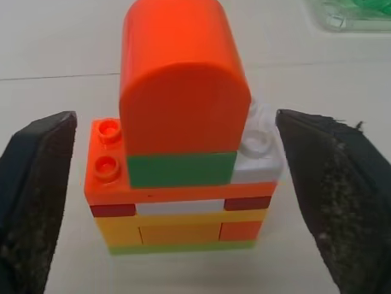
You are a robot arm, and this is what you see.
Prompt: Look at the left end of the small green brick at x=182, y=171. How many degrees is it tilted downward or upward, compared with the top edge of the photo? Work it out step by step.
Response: Ends: left x=127, y=173; right x=237, y=168
Result: Downward by 3°

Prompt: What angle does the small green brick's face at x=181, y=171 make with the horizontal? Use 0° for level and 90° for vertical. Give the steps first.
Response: Normal (right, down, forward): (0.09, 0.83, -0.55)
Up: (0.02, -0.58, -0.82)
Result: 88°

